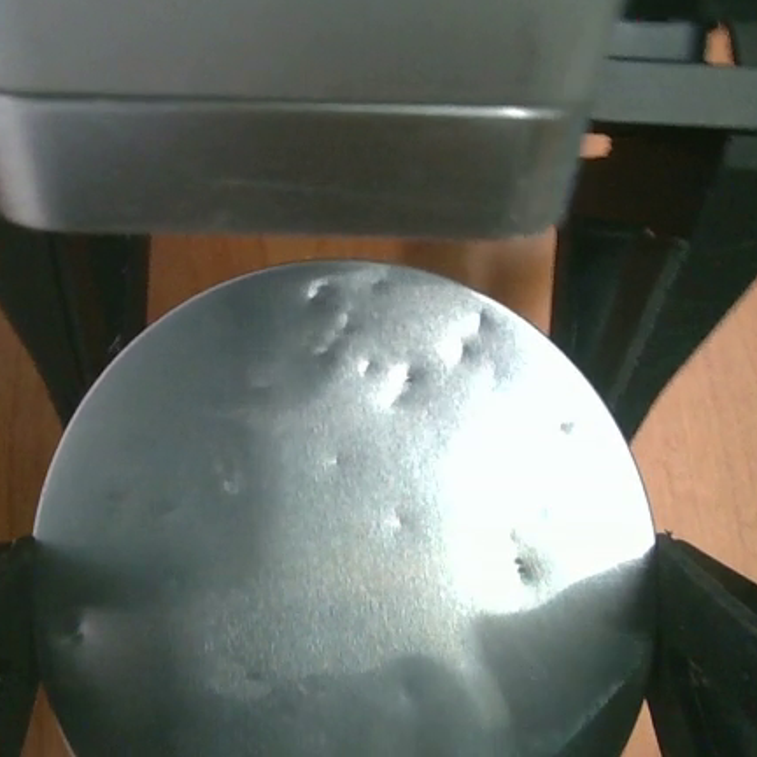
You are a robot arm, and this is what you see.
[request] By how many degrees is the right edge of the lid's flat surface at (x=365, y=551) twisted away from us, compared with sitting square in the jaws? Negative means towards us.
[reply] -3
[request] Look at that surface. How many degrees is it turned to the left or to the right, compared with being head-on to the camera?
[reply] To the left by 1°.
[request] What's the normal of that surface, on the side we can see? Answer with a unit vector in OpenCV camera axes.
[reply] (0.00, -0.13, -0.99)
